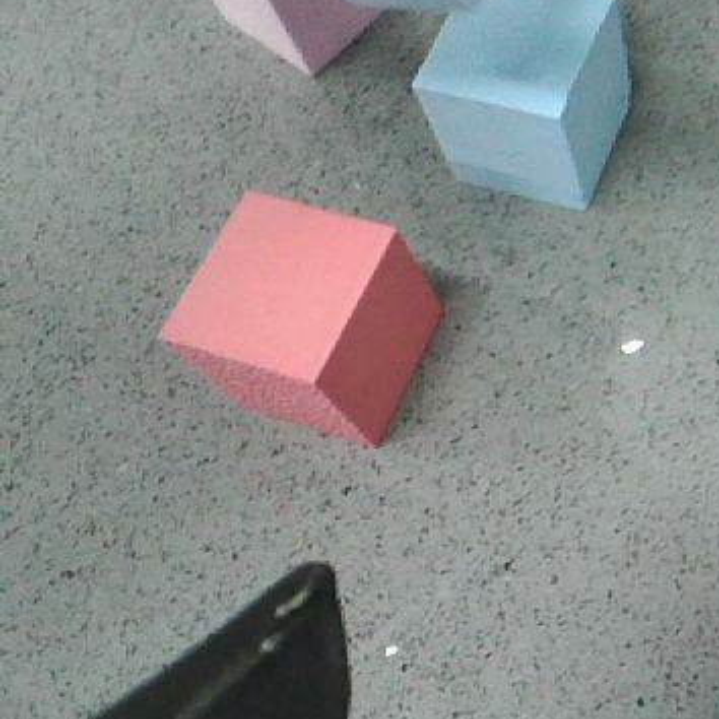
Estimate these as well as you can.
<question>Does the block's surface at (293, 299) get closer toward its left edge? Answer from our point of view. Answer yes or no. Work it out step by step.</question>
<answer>Normal (right, down, forward): (-0.34, -0.42, -0.84)
Result: no</answer>
